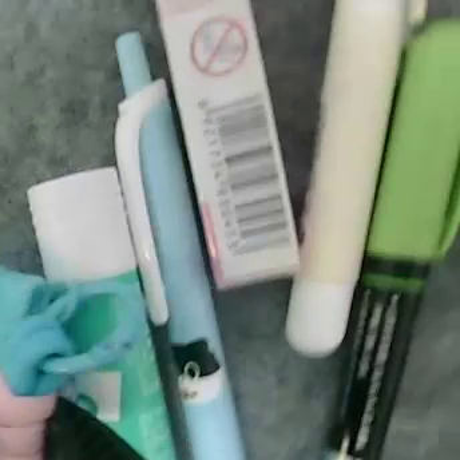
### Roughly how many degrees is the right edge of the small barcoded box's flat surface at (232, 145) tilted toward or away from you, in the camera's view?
away by 6°

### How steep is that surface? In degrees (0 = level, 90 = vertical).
7°

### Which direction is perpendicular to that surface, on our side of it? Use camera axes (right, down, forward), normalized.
(0.11, -0.04, -0.99)

